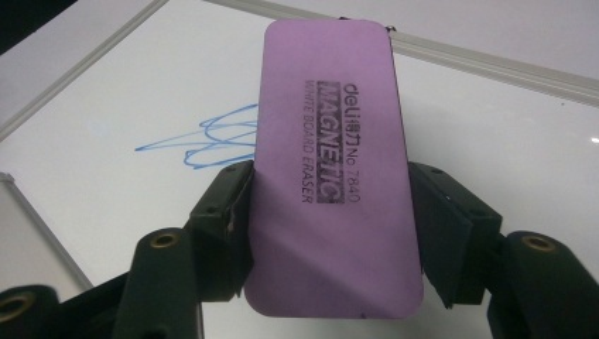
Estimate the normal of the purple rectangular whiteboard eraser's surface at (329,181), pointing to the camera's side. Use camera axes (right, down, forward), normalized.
[-0.03, -0.33, -0.94]
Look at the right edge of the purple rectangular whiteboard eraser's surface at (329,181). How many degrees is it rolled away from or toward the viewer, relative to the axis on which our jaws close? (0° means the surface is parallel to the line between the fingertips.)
2 deg toward
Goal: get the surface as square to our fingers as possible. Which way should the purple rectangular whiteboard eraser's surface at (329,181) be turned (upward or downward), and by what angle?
Turn it 37 deg down
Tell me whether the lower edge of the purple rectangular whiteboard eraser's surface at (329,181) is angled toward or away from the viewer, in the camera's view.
Toward
